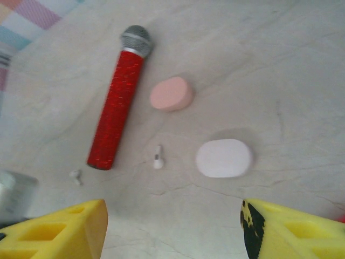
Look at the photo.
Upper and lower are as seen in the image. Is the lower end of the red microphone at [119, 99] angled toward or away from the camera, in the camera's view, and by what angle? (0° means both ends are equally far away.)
Toward by 4°
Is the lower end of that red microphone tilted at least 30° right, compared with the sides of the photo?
No
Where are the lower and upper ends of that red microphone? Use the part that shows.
[97, 169] and [142, 26]
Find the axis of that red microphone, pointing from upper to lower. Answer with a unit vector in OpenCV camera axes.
(-0.30, 0.95, -0.01)
